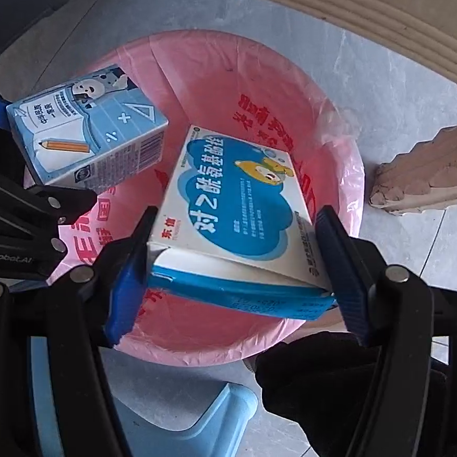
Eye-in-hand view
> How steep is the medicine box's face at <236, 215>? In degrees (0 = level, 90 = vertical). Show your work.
Normal (right, down, forward): [0.22, -0.72, -0.66]
Up: [-0.07, 0.01, -1.00]
Result: 50 degrees
